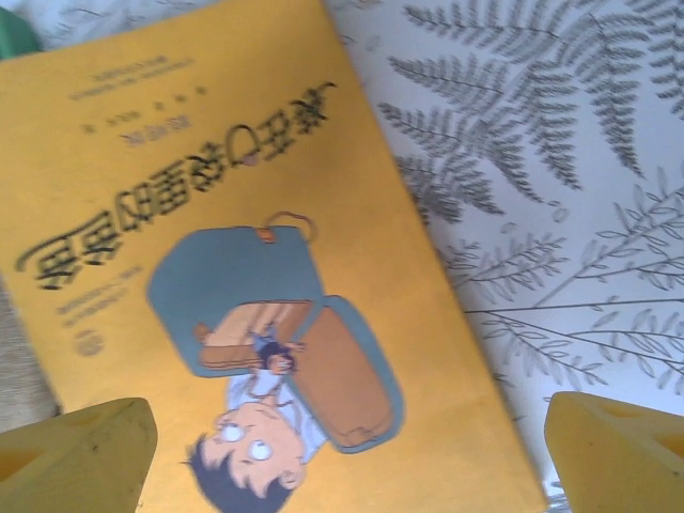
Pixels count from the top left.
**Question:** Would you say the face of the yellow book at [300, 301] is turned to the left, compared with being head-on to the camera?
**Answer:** yes

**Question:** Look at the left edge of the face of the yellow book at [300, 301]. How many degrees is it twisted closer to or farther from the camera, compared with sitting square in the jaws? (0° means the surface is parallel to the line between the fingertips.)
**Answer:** farther from the camera by 7 deg

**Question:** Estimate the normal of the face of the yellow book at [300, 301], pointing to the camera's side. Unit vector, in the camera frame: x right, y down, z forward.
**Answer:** x=-0.13, y=-0.06, z=-0.99

